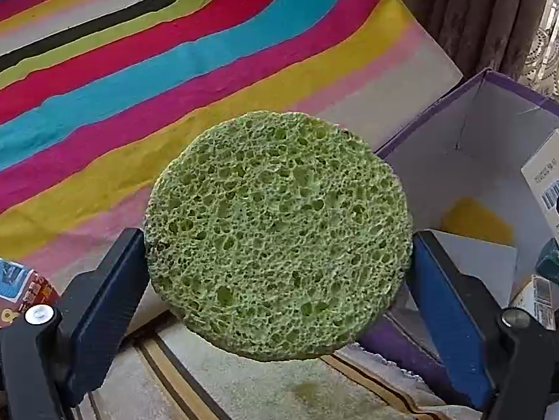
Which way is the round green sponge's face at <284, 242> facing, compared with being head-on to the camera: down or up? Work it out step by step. Normal (right, down, forward): (-0.02, -0.35, -0.94)
Result: Up
